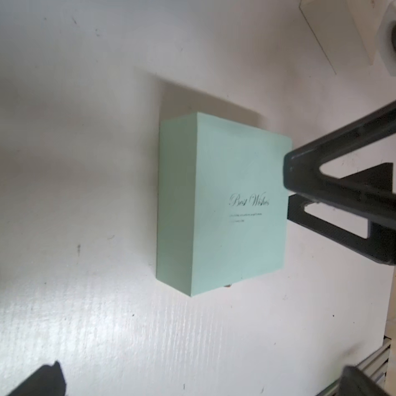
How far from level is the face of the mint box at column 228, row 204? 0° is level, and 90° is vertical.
3°.

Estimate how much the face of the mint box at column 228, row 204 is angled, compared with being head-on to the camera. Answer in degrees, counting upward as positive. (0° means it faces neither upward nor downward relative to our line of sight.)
-6

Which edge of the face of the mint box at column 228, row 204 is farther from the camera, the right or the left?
The right edge.

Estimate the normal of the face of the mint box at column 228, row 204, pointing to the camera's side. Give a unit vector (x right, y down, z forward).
x=0.62, y=0.05, z=-0.78

